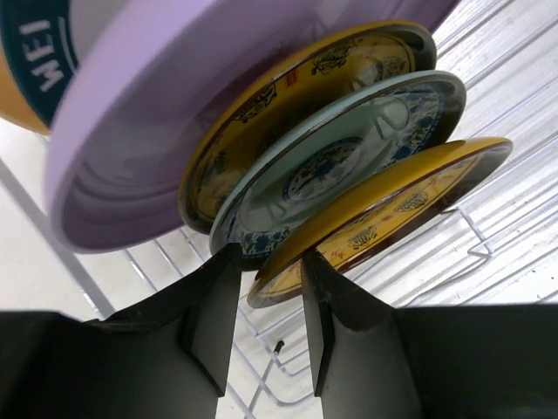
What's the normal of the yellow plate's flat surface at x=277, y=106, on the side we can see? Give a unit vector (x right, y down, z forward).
(0.52, 0.78, -0.36)
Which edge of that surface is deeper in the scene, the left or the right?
right
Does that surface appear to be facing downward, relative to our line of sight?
yes
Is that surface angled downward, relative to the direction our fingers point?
yes
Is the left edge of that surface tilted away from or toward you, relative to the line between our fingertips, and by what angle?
31° toward
